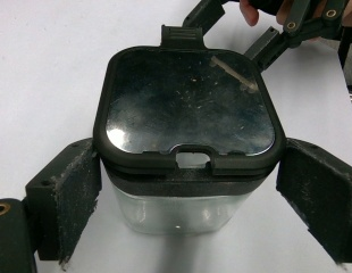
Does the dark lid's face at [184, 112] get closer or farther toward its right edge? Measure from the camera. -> Farther
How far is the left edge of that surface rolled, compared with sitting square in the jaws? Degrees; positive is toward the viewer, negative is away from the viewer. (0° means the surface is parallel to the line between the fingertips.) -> 4
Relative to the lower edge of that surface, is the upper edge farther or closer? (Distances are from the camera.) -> Farther
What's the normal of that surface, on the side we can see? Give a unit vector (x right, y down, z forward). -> [0.09, -0.57, -0.81]
